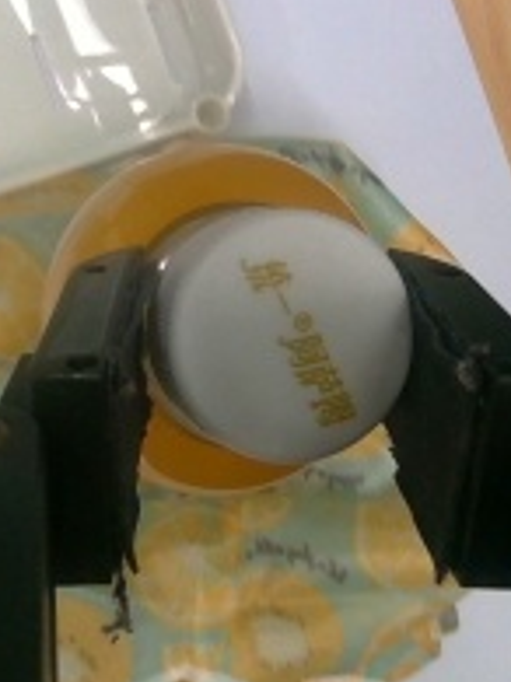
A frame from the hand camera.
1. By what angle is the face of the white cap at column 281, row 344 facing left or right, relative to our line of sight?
12° right
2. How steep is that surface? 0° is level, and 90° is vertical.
15°
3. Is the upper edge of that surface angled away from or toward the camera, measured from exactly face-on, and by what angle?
1° toward the camera
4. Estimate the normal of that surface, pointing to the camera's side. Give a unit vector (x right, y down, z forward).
x=0.18, y=0.01, z=-0.98
